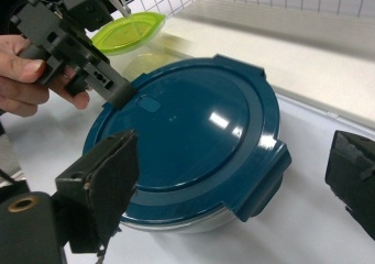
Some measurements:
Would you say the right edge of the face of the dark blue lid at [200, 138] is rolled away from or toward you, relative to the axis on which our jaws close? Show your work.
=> Normal (right, down, forward): x=-0.36, y=-0.59, z=-0.72
Line between the fingertips: x=1.00, y=0.01, z=-0.08
Result: Toward.
